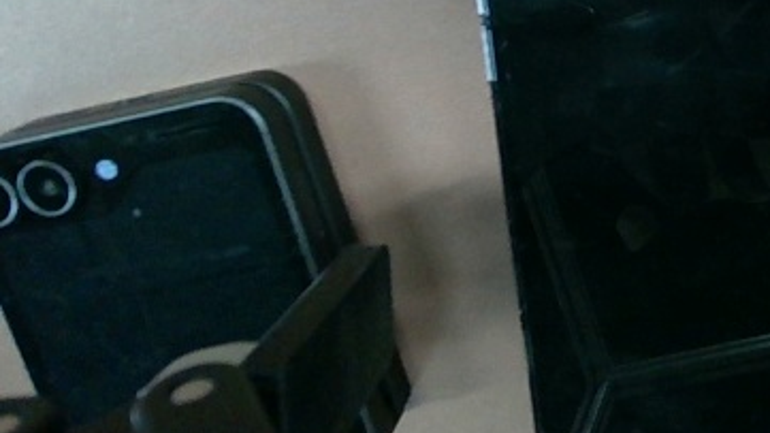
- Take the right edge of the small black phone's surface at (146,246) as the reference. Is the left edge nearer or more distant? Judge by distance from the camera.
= More distant
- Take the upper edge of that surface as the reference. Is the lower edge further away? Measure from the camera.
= Yes
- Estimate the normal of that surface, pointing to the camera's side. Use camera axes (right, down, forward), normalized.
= x=-0.39, y=0.46, z=-0.79
